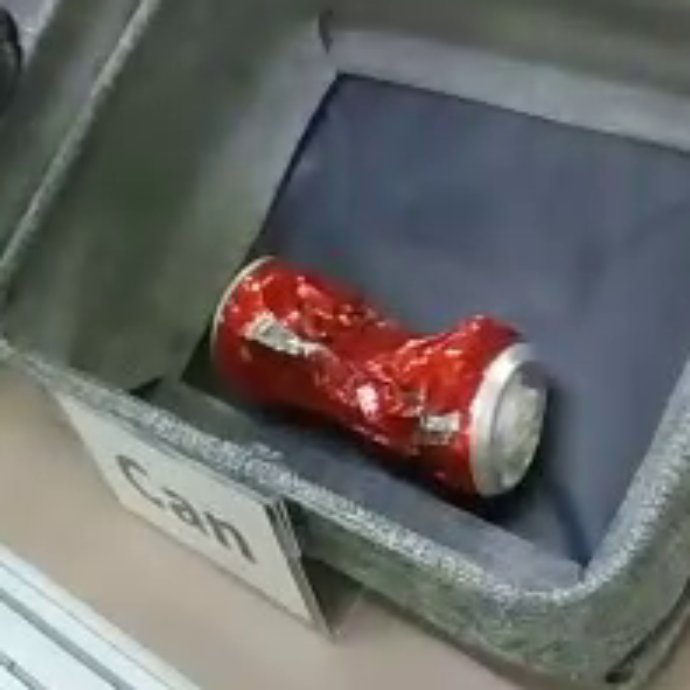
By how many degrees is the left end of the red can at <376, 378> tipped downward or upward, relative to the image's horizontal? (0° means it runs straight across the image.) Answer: 21 deg up
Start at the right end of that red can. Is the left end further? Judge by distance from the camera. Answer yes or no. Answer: Yes
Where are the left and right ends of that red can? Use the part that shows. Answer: <213, 316> and <538, 444>
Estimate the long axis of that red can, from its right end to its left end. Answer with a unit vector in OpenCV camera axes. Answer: x=-0.80, y=-0.28, z=0.53
